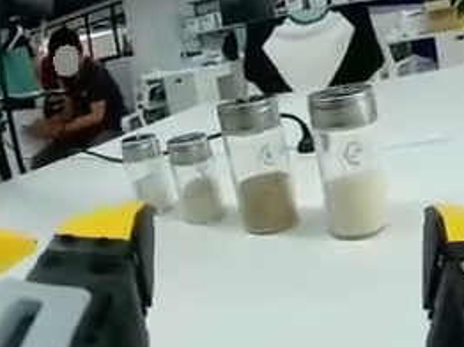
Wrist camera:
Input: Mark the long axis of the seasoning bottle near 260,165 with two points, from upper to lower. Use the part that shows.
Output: 247,97 and 273,233
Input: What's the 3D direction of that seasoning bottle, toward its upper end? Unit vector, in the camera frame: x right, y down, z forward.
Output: x=-0.18, y=-0.94, z=-0.29
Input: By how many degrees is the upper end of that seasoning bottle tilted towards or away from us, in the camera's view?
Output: 17° towards us
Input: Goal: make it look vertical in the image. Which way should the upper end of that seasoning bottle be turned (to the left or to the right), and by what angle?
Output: turn it 11° to the right
